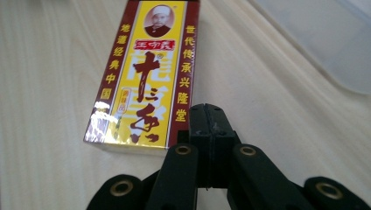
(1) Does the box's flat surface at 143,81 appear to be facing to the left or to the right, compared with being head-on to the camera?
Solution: To the left
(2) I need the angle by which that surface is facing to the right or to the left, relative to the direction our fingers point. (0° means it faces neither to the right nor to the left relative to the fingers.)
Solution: To the left by 7 degrees
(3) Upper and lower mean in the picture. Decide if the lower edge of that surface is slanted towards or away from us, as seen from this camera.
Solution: Towards us
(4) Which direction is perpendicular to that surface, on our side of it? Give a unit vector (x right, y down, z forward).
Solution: x=-0.08, y=-0.38, z=-0.92
